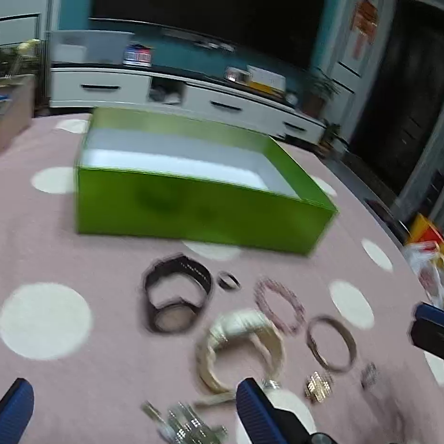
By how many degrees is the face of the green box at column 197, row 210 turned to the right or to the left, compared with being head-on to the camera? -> 14 degrees to the right
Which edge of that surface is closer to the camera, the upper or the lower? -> The upper edge
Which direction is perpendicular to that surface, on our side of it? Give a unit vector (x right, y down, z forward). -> [0.25, 0.62, -0.75]
